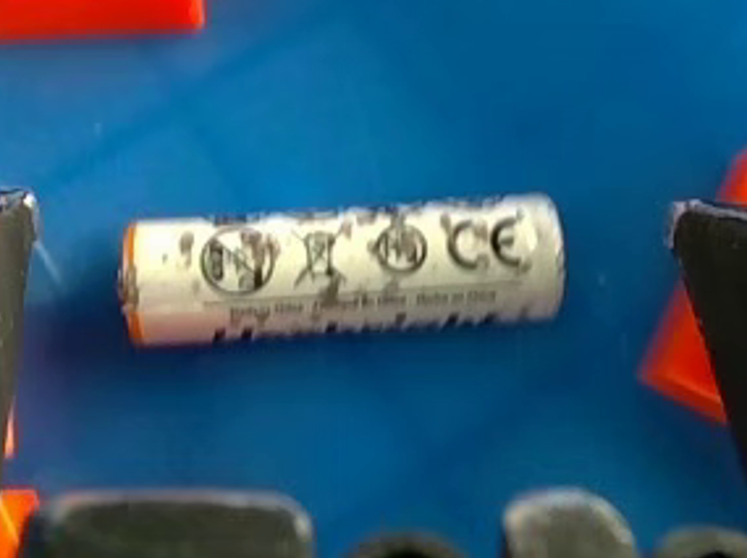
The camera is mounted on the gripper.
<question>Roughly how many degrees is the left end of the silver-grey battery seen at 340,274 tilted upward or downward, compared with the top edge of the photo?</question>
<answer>Downward by 5°.</answer>
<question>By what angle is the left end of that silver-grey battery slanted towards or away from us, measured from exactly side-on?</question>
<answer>Towards us by 8°.</answer>
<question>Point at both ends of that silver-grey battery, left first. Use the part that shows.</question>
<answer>121,294 and 564,252</answer>
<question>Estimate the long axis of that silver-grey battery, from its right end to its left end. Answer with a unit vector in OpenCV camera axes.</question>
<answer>x=-0.98, y=0.10, z=-0.16</answer>
